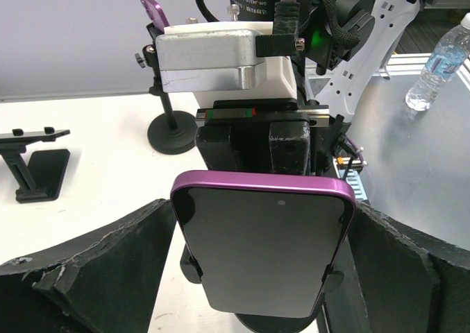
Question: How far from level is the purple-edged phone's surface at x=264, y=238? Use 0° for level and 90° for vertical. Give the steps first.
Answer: Normal (right, down, forward): [-0.16, 0.69, -0.70]
Up: [-0.02, -0.56, -0.83]
Result: 79°

